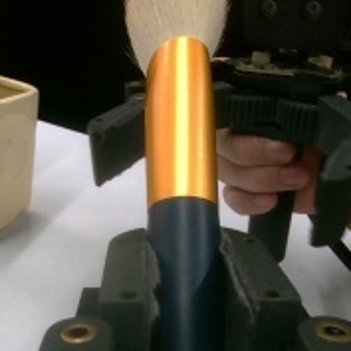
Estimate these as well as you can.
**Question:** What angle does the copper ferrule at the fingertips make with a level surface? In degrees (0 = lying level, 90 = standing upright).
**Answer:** 40°.

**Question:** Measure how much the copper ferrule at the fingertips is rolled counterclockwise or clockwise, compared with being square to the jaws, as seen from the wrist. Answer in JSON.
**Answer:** {"direction": "counterclockwise", "degrees": 1}

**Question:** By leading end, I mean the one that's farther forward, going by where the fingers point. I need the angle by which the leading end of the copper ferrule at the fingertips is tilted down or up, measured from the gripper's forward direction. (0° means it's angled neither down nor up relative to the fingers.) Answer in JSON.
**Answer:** {"direction": "up", "degrees": 55}

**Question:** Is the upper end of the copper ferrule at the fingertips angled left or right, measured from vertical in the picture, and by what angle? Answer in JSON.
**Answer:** {"direction": "left", "degrees": 3}

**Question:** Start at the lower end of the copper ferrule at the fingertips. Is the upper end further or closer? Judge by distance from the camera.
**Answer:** Further.

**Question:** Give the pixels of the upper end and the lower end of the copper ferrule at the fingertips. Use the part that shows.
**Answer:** <177, 37> and <184, 204>

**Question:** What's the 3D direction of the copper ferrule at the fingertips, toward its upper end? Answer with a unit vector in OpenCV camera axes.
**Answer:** [-0.04, -0.90, 0.43]

